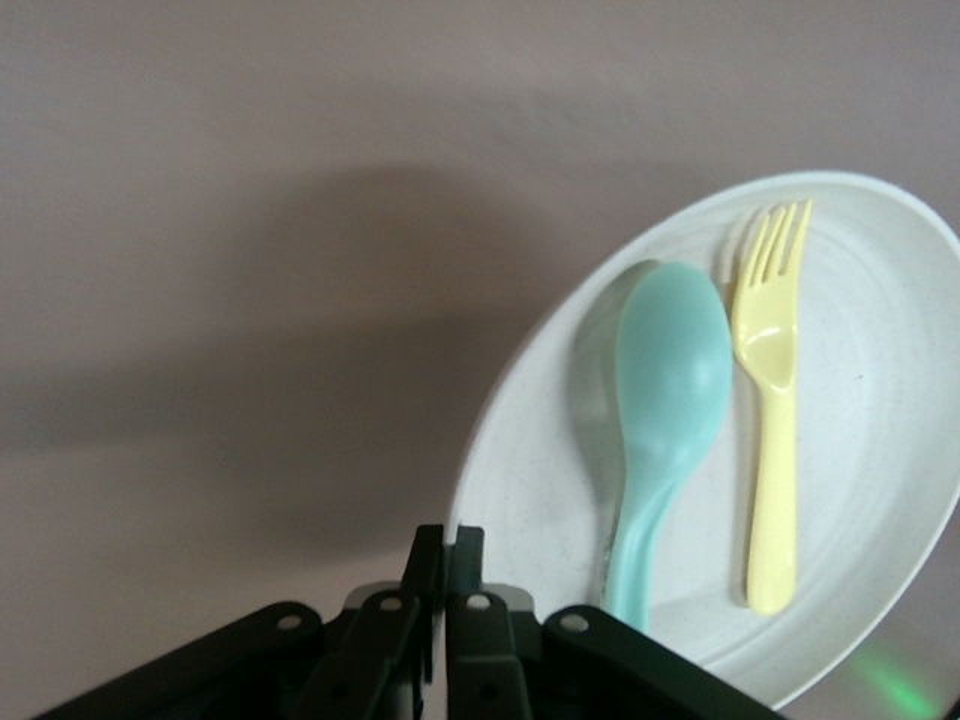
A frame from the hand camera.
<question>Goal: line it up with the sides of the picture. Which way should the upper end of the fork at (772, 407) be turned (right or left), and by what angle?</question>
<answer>turn it right by 2 deg</answer>
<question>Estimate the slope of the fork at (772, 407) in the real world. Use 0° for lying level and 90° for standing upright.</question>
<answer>4 deg</answer>
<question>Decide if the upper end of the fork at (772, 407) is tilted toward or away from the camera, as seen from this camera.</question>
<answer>toward</answer>
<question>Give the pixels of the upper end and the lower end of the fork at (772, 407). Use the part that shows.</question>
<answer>(763, 206) and (779, 617)</answer>
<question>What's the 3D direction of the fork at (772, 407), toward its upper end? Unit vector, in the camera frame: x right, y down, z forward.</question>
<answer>(-0.23, -0.90, -0.37)</answer>
